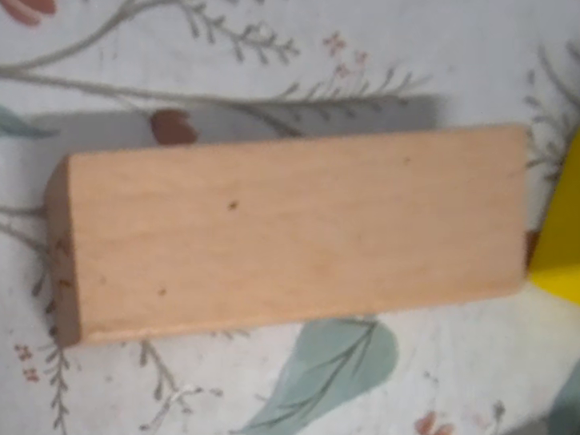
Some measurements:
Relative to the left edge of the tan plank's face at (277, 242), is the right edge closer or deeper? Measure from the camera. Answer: deeper
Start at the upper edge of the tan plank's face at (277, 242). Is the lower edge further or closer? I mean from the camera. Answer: closer
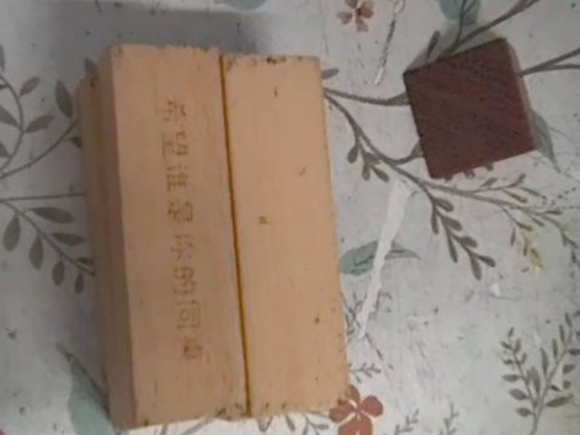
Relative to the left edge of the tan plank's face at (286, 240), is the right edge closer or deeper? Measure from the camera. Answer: deeper
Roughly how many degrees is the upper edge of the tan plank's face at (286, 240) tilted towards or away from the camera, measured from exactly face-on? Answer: away by 6°
